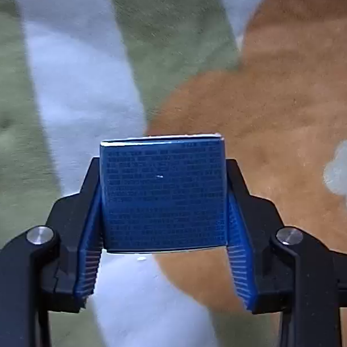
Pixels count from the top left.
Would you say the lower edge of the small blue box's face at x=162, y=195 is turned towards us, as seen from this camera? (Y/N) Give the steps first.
Normal (right, down, forward): (0.04, 0.08, -1.00)
Result: N
